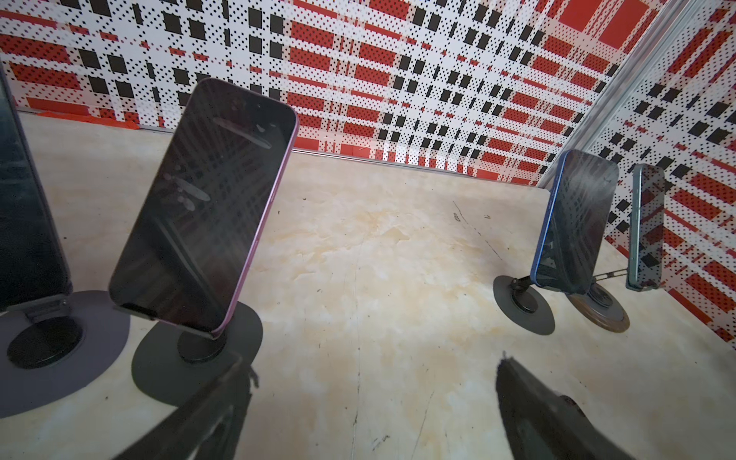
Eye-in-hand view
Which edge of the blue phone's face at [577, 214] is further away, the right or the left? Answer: right
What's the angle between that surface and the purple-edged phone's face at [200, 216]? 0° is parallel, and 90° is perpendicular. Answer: 13 deg
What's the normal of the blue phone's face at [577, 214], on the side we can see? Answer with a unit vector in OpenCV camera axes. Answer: x=0.12, y=0.12, z=-0.99
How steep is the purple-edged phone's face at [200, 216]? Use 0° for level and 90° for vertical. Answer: 44 deg
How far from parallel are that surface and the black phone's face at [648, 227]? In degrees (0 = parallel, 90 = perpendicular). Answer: 20 deg
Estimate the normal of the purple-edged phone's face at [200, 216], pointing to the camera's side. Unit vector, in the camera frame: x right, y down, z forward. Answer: x=0.10, y=-0.11, z=-0.99
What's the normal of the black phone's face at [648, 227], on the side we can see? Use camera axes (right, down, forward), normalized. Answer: x=0.41, y=0.03, z=-0.91
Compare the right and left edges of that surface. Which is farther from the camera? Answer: right
